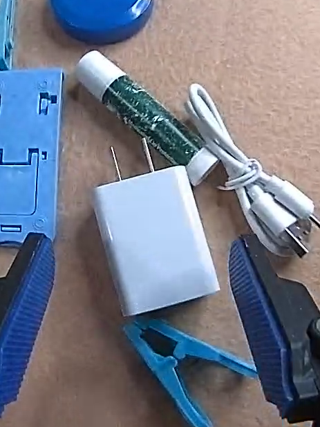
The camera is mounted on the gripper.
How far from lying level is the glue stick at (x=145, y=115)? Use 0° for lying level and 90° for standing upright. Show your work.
Ends: left (x=80, y=59); right (x=210, y=171)
Axis, right to left (right, down, forward): [-0.73, -0.67, 0.13]
Up: [0.02, -0.20, -0.98]
Result: 1 degree
